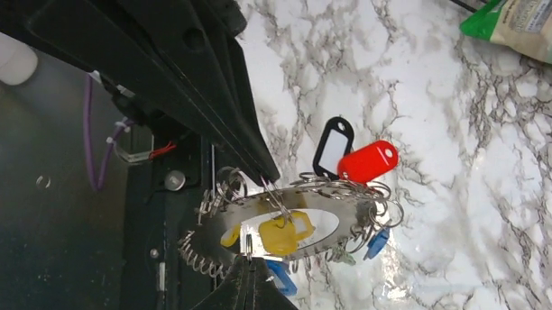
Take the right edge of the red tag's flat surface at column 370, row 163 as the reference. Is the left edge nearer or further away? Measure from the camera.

Nearer.

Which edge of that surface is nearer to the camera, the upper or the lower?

Lower.

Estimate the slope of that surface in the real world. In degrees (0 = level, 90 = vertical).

31 degrees.

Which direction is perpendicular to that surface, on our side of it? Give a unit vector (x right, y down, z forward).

x=0.32, y=-0.39, z=-0.86

